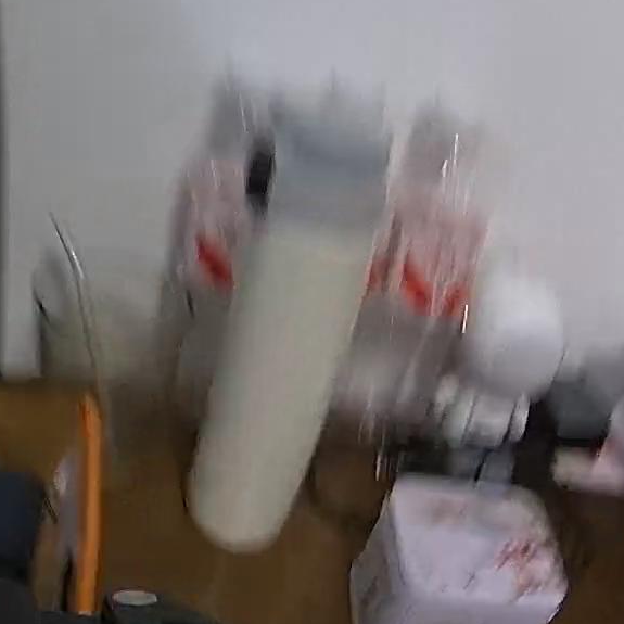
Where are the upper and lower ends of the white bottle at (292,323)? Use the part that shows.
(341,95) and (218,545)

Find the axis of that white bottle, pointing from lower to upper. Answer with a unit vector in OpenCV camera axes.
[0.26, -0.83, -0.50]

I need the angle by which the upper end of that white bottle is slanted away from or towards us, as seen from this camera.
Towards us by 34°.

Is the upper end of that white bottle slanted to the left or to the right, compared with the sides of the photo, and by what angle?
To the right by 15°.

